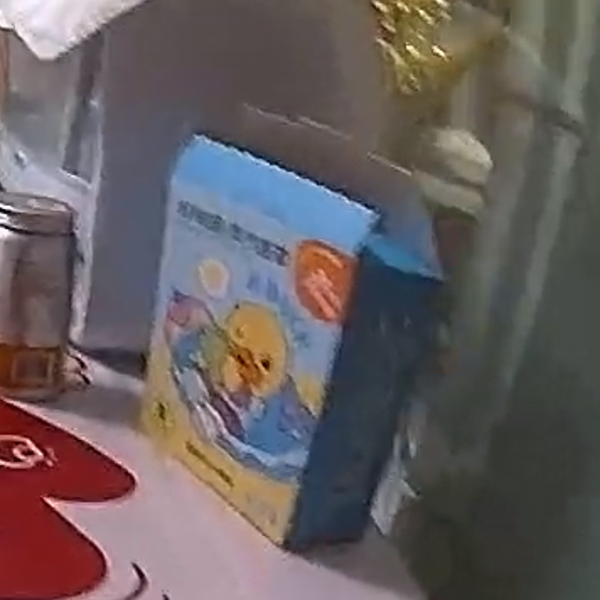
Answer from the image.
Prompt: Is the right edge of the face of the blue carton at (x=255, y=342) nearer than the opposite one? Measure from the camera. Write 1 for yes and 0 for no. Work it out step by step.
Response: Normal (right, down, forward): (-0.67, 0.00, -0.74)
Result: 1

